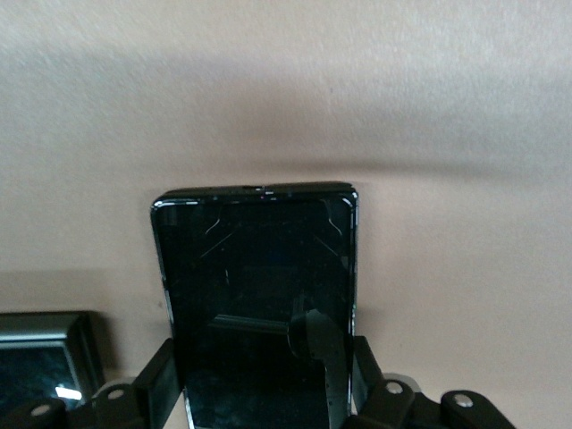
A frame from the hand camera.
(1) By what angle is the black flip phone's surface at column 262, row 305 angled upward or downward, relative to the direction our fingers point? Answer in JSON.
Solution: {"direction": "down", "degrees": 13}
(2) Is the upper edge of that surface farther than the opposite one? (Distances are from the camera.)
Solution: no
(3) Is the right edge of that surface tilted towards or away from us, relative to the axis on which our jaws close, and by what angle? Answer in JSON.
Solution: {"direction": "away", "degrees": 1}
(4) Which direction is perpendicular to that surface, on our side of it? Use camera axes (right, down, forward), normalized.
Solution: x=0.01, y=0.30, z=-0.95
